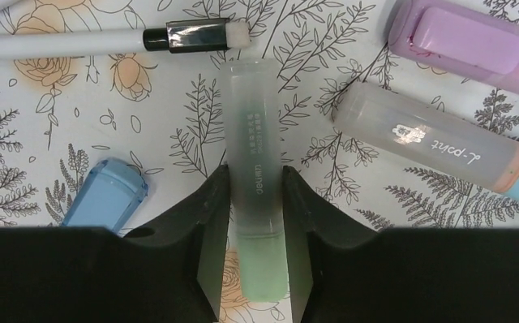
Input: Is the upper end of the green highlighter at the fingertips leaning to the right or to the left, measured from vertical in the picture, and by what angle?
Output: To the left by 4°
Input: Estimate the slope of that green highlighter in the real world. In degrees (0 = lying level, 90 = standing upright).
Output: 7°
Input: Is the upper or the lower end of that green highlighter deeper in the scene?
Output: The lower end
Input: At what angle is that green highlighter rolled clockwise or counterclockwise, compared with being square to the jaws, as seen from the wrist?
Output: Counterclockwise by 5°
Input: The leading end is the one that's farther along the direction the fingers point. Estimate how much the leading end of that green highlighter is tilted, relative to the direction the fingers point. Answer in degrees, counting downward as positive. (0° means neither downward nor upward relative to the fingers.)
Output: -53
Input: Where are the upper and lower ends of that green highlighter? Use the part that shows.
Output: (247, 59) and (265, 302)
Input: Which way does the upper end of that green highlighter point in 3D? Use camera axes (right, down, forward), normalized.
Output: [-0.07, -0.95, -0.31]
